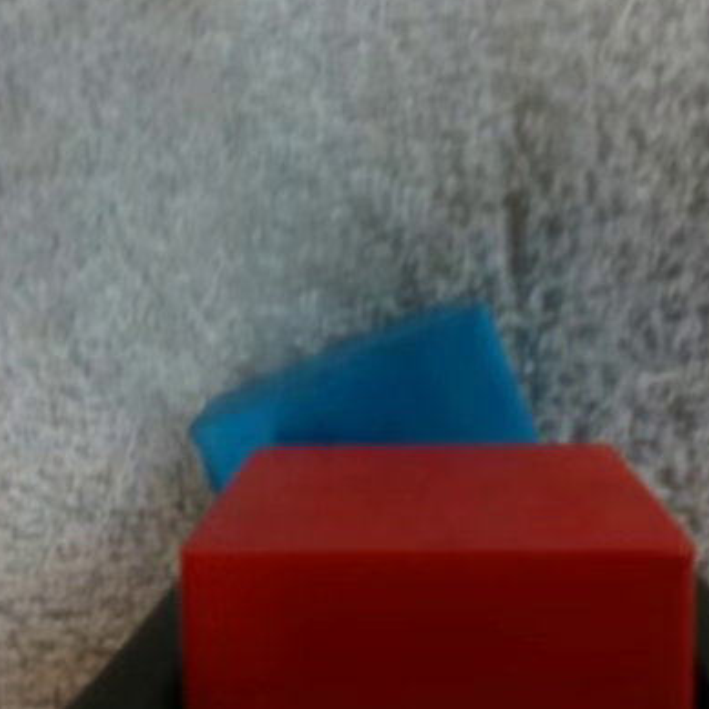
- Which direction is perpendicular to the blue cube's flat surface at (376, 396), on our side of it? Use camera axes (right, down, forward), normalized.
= (0.06, 0.07, -1.00)
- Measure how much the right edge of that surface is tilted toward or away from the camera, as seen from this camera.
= 5° away from the camera
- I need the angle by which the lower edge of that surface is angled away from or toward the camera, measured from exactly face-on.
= 6° away from the camera
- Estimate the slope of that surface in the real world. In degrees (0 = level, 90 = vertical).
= 1°
